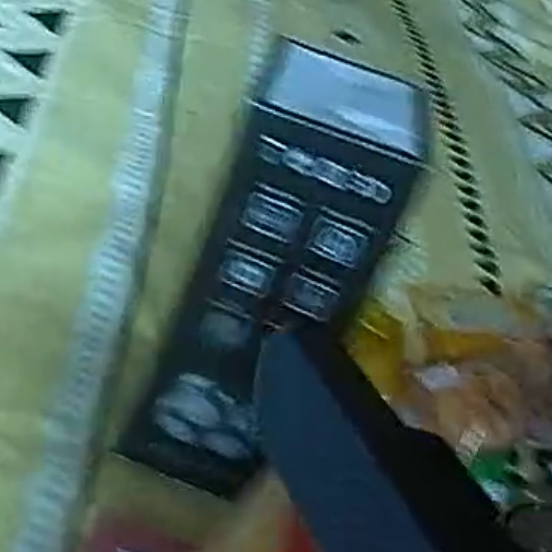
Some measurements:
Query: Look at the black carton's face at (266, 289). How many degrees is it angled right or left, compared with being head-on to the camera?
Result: left by 7°
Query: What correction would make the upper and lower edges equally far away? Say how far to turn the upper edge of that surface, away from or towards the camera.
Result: turn it away from the camera by 30°
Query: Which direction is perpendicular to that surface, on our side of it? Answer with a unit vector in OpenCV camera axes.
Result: x=-0.09, y=0.49, z=-0.87
